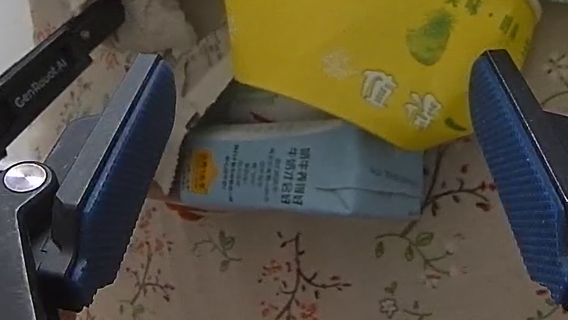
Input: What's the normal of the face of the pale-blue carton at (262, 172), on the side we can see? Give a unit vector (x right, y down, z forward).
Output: [-0.64, 0.00, -0.76]
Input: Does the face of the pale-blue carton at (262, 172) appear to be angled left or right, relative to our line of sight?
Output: Left.
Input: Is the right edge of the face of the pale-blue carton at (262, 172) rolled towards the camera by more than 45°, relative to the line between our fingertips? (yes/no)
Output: No.
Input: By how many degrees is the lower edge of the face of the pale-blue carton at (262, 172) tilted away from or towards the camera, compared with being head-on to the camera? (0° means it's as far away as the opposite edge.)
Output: Away by 1°.
